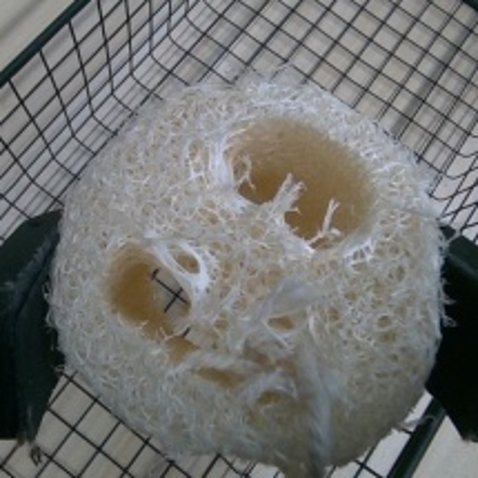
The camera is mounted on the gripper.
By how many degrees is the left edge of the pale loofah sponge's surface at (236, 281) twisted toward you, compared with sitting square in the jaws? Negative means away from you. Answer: -4
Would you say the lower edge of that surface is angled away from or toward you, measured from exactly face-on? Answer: Toward.
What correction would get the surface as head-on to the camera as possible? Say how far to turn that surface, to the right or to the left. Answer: Turn it 2° left.
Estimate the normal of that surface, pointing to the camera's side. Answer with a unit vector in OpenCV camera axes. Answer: (0.04, -0.27, -0.96)
